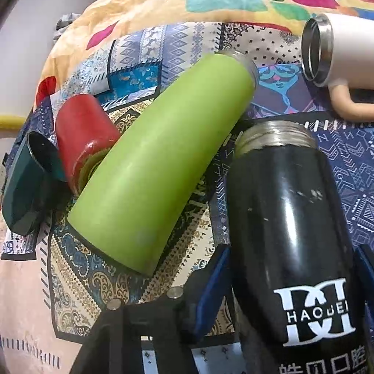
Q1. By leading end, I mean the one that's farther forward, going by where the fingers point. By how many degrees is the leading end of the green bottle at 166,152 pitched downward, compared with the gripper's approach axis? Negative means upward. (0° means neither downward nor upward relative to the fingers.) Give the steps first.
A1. Ends: upper 243,54; lower 112,264
Axis, lower to upper (right, down, forward): [0.45, -0.84, 0.30]
Fingers: [0.43, -0.25, 0.87]
Result: -46

